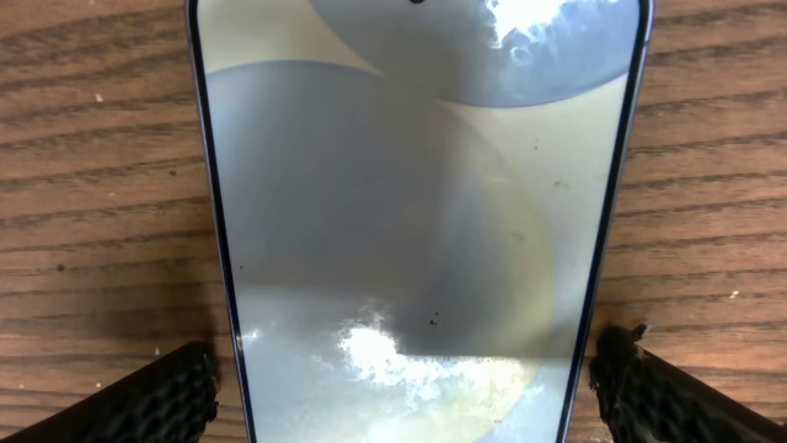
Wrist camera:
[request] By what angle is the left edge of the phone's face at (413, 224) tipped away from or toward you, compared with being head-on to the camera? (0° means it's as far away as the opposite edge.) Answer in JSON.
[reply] {"direction": "none", "degrees": 0}
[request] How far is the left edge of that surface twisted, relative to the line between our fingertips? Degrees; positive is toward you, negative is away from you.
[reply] -3
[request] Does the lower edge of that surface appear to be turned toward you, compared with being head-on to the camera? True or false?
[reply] false
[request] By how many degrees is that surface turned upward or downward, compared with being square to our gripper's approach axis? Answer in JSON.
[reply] {"direction": "up", "degrees": 6}
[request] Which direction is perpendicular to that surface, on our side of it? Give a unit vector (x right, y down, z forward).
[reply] x=-0.05, y=0.35, z=-0.94
